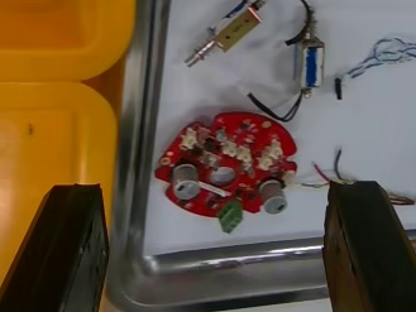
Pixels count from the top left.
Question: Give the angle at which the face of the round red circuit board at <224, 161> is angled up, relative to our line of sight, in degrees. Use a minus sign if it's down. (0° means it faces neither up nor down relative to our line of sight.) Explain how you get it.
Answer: Normal (right, down, forward): (0.13, 0.70, -0.71)
Result: -45

